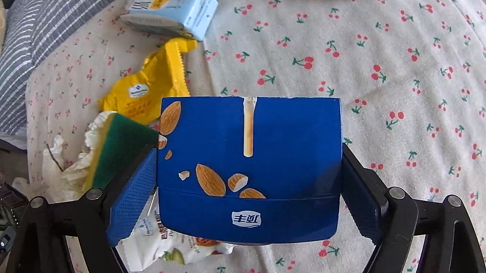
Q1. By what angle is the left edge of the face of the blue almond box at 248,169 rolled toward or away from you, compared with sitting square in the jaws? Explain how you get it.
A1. Normal (right, down, forward): (-0.12, -0.04, -0.99)
Line between the fingertips: (1.00, 0.00, -0.01)
Result: away from me by 6 degrees

